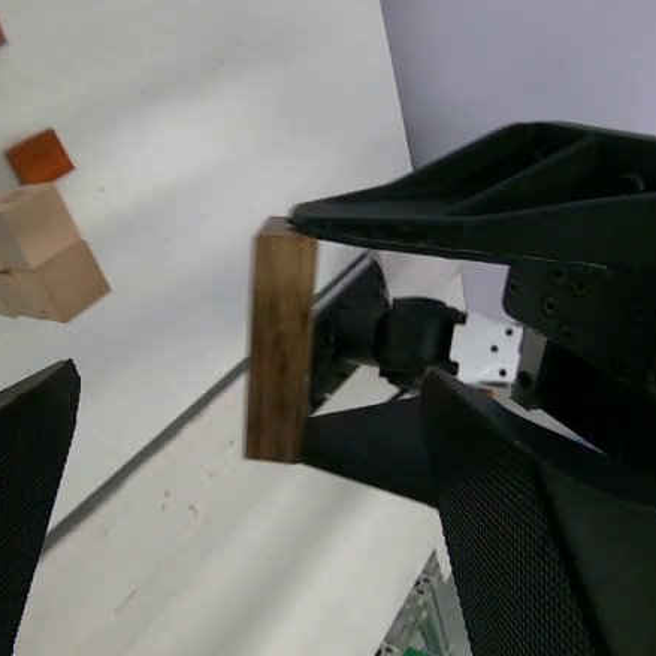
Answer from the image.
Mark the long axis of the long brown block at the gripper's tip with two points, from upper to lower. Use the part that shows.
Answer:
[288, 219] and [275, 461]
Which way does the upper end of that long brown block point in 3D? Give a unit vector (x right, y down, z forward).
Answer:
(0.08, -0.94, -0.34)
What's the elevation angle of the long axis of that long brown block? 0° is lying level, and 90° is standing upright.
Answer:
9°
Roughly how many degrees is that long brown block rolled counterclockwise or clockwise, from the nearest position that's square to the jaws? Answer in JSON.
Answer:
{"direction": "CW", "degrees": 2}
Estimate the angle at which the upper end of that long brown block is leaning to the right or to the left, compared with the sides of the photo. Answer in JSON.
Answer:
{"direction": "right", "degrees": 3}
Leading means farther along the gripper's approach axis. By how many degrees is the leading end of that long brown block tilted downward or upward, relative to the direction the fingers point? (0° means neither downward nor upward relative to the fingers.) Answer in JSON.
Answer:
{"direction": "up", "degrees": 57}
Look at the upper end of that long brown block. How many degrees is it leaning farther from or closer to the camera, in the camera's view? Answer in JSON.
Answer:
{"direction": "closer", "degrees": 22}
